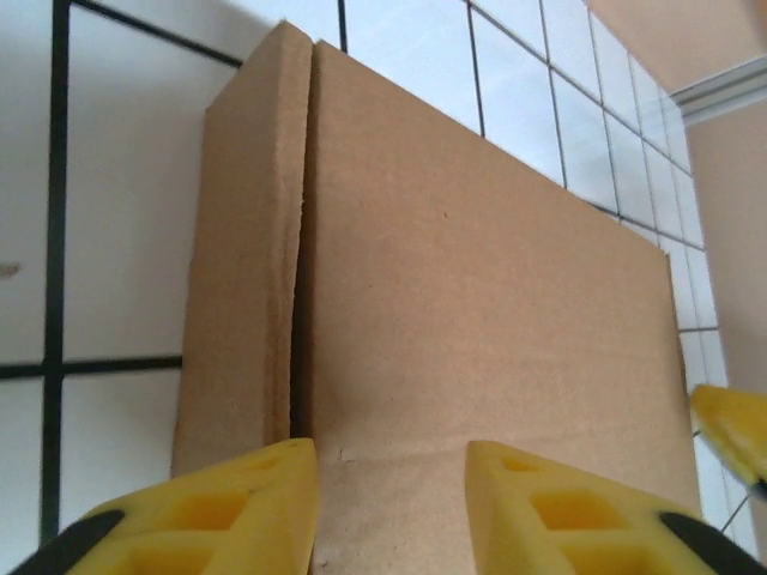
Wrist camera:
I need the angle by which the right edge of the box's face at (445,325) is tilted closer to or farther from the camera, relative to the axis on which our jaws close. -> Farther by 44°.
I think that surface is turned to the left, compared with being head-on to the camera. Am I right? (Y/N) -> N
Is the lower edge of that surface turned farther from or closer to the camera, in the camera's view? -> Closer.
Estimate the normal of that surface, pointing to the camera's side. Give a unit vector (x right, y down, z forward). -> (0.69, -0.16, -0.70)
